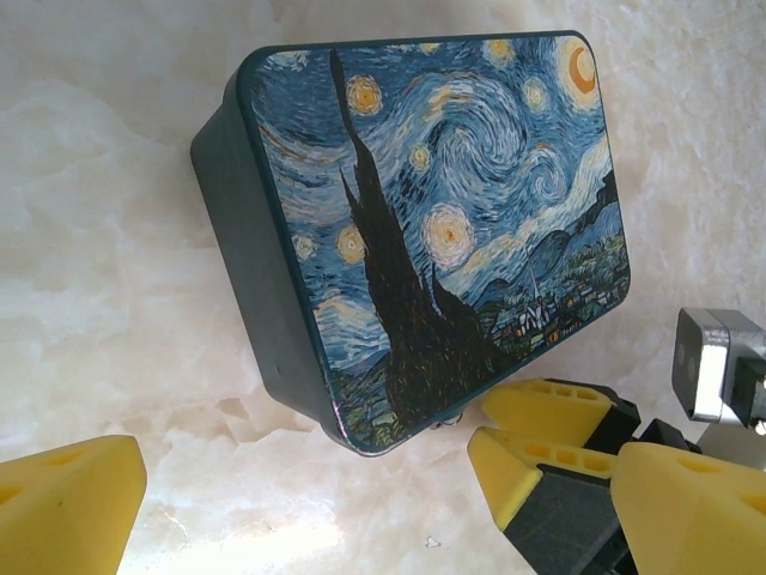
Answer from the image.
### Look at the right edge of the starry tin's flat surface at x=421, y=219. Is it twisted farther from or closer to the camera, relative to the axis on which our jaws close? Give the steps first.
Normal (right, down, forward): x=0.55, y=0.00, z=-0.83
Line between the fingertips: x=1.00, y=0.01, z=0.01
Result: Farther

